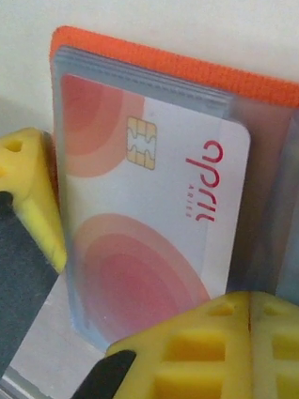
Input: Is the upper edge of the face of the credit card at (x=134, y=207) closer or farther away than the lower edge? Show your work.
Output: Normal (right, down, forward): (-0.60, 0.38, -0.71)
Result: Closer.
